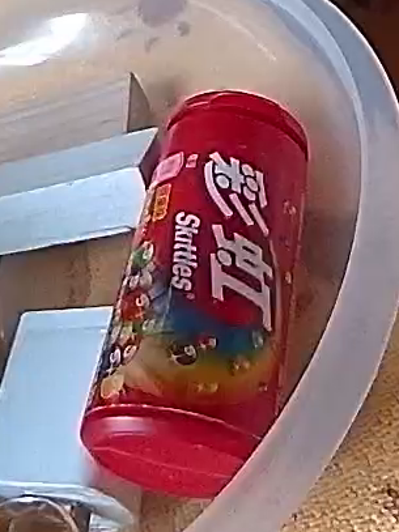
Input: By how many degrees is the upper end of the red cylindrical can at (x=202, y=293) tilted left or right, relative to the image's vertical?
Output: 11 degrees right
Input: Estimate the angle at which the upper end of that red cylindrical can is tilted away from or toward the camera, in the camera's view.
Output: 37 degrees away from the camera
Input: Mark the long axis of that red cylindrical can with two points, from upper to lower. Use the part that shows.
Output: (x=243, y=92) and (x=162, y=492)
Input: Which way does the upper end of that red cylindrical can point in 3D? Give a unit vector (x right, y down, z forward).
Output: (0.17, -0.79, 0.59)
